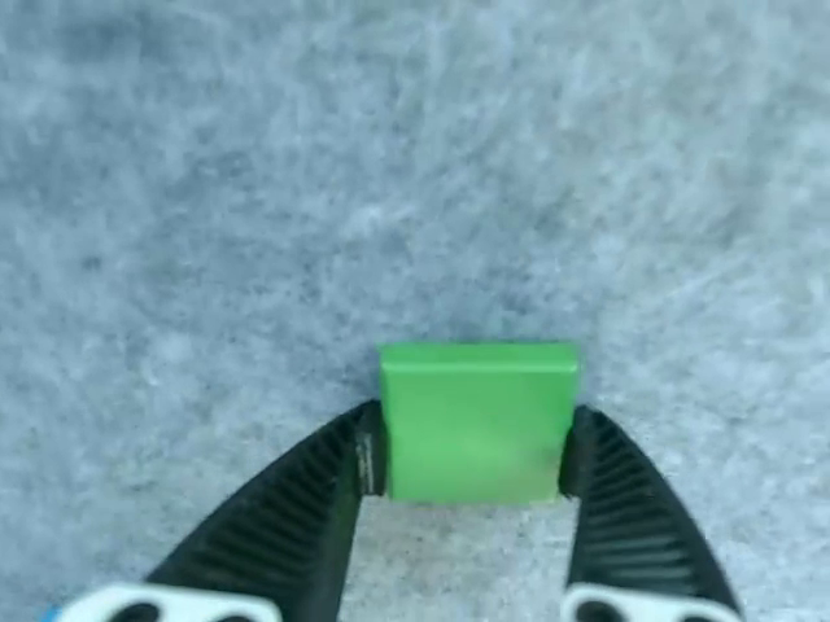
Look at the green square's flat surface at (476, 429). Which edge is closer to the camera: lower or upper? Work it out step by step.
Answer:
Normal (right, down, forward): (-0.07, 0.51, -0.86)
Result: The upper edge.
